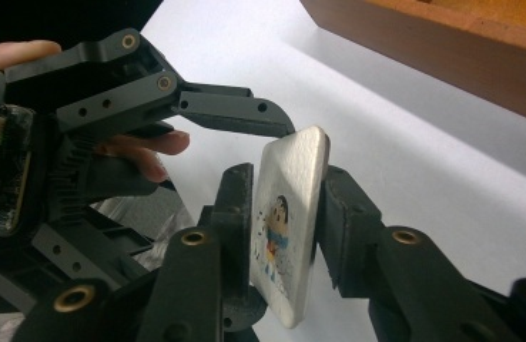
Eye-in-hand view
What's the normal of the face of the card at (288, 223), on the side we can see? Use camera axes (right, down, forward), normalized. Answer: x=-0.92, y=-0.16, z=-0.36
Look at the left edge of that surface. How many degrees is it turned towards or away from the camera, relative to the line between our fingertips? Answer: Away from the camera by 68°.
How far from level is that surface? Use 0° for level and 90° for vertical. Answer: 32°.
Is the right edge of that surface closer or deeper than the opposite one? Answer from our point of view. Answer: Closer.
